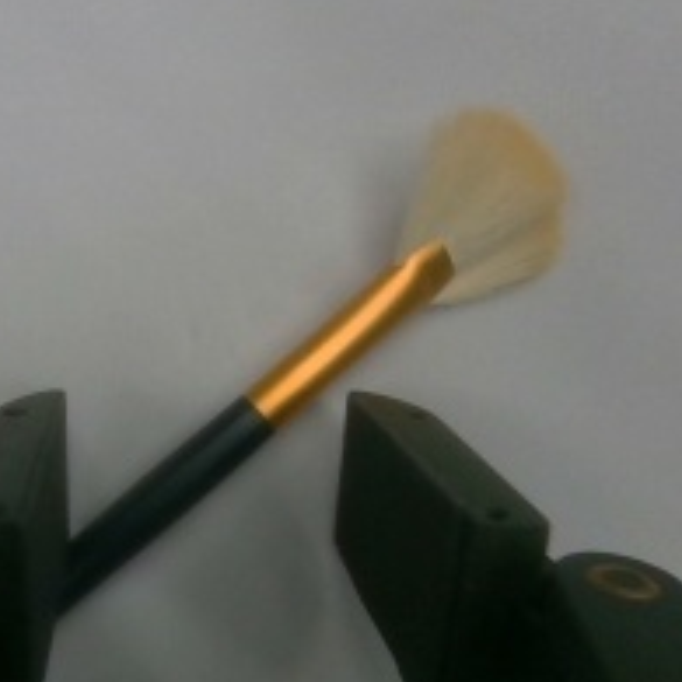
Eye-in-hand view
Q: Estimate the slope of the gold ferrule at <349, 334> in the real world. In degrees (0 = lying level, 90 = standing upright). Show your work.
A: Ends: left <259, 411>; right <447, 251>
Axis, right to left (right, down, forward): [-0.73, 0.64, -0.23]
Up: [0.23, -0.12, -0.97]
Result: 1°.
